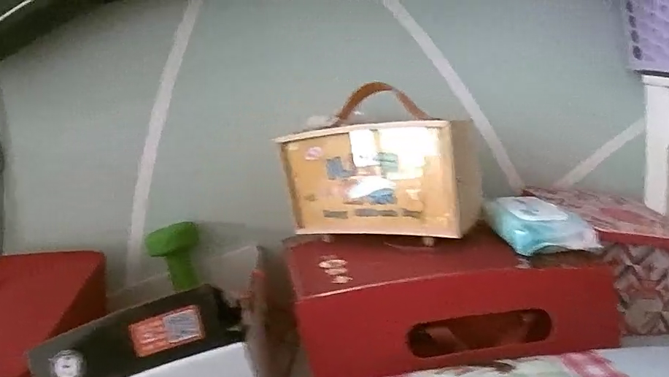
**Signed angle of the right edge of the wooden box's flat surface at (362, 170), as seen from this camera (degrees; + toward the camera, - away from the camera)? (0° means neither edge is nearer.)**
27

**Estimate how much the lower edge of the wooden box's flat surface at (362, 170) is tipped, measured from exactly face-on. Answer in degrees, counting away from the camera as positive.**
10

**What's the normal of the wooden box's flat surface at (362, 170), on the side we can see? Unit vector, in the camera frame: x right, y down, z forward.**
x=-0.49, y=0.21, z=-0.85

